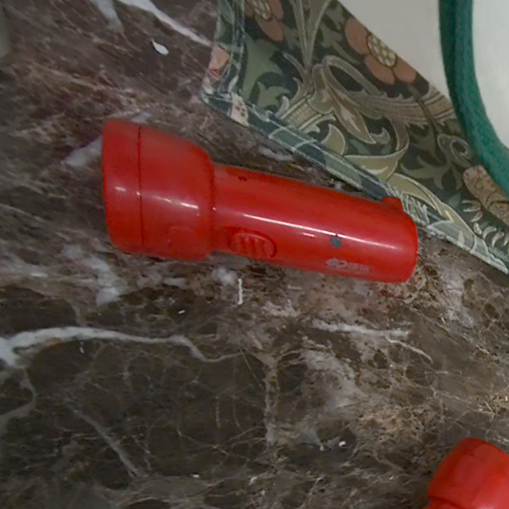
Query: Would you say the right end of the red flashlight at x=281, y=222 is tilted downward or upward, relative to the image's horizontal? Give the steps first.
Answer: Ends: right x=417, y=252; left x=103, y=184
Result: downward
